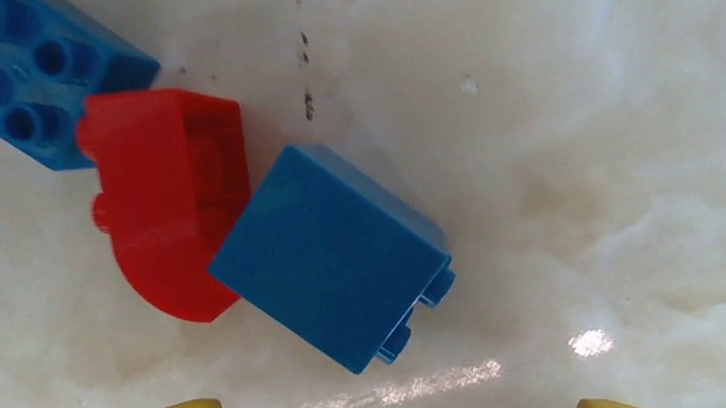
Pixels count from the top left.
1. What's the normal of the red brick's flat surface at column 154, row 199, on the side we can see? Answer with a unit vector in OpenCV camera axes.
x=-0.11, y=0.12, z=-0.99
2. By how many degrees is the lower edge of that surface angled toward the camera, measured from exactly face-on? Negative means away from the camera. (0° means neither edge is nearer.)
-8
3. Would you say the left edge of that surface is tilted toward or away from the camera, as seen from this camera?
Away from the camera
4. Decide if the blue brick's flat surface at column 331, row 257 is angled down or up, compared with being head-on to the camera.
Down
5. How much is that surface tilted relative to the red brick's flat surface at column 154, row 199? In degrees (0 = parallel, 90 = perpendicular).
2 deg
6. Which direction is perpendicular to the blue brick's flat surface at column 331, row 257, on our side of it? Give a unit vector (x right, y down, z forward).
x=-0.12, y=0.09, z=-0.99
